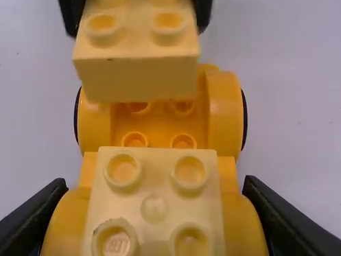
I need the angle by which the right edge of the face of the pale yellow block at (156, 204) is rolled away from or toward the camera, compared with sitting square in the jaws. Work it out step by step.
Normal (right, down, forward): x=0.04, y=-0.42, z=-0.90
Line between the fingertips: x=1.00, y=-0.01, z=0.05
Result: 0 degrees
